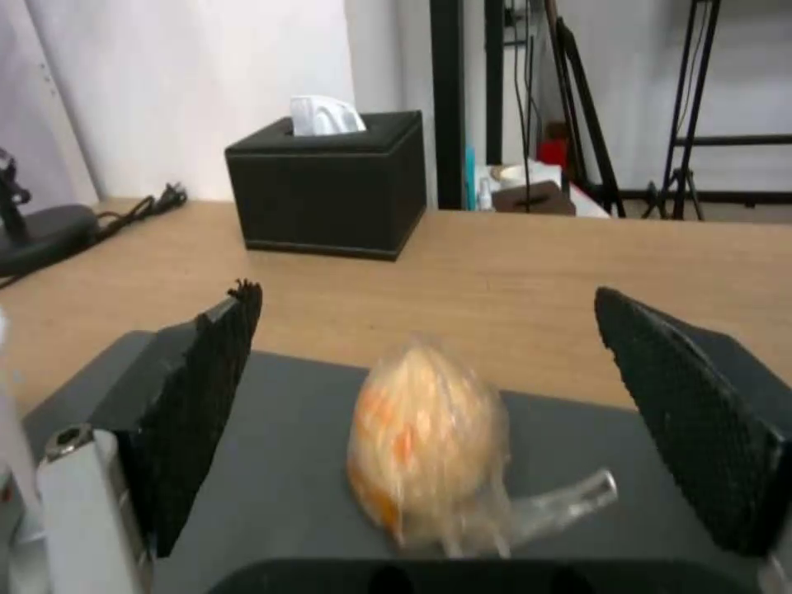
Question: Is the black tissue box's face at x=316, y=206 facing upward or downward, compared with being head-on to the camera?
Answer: downward

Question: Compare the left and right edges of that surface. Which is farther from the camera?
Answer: the left edge

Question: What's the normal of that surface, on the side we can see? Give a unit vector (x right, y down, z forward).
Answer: [-0.31, 0.48, -0.82]

